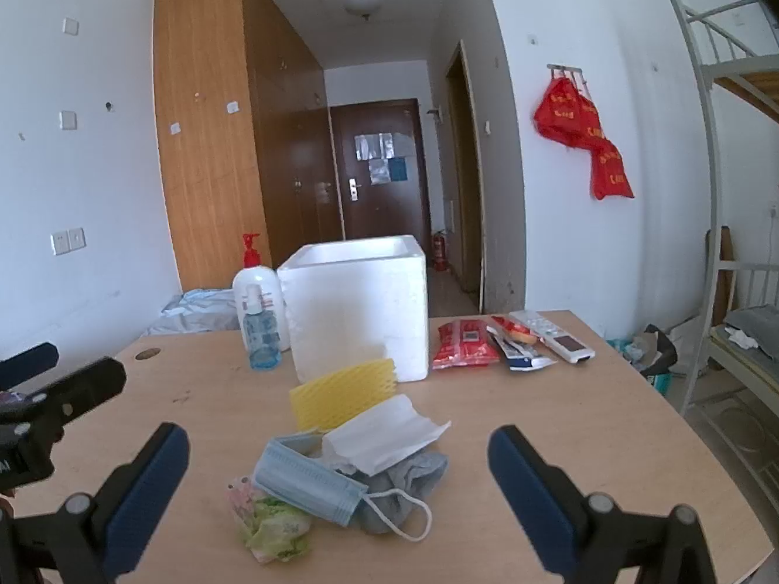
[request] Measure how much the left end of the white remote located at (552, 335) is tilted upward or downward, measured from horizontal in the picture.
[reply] 36° up
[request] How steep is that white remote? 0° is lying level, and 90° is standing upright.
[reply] 1°
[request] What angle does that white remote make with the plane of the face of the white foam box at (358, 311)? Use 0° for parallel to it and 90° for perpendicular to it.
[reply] 79°
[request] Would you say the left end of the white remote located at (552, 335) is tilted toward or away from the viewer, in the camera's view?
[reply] away
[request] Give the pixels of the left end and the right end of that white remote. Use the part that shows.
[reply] (513, 308) and (590, 363)
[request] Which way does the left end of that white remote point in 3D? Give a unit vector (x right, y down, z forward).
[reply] x=-0.21, y=-0.28, z=0.94
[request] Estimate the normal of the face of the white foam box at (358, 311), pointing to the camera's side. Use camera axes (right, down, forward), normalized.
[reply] x=0.02, y=0.30, z=-0.96
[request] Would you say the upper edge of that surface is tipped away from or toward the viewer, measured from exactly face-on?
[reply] toward
